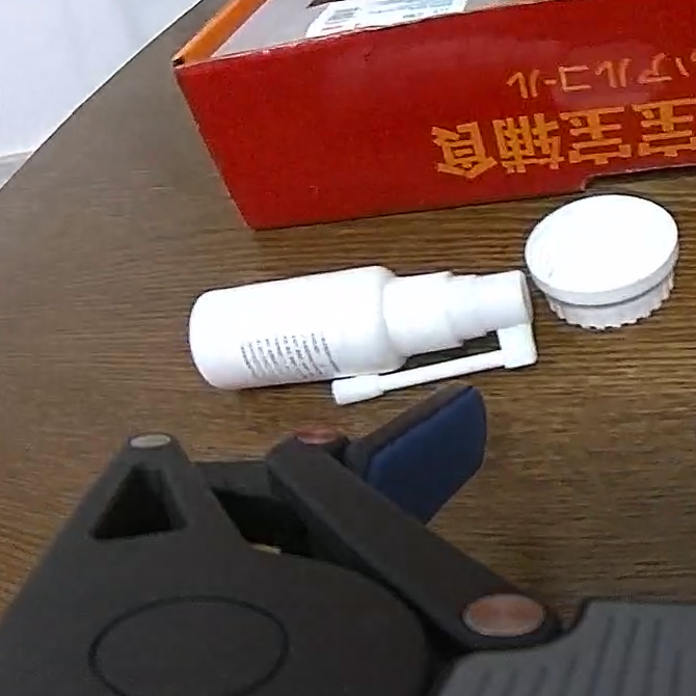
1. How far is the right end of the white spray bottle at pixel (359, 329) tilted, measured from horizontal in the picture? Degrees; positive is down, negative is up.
-6
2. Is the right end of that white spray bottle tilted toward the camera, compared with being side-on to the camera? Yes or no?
Yes.
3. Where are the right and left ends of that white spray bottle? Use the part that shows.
(532, 310) and (188, 344)
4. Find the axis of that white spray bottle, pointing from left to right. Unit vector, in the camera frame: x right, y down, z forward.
[0.96, -0.11, -0.27]
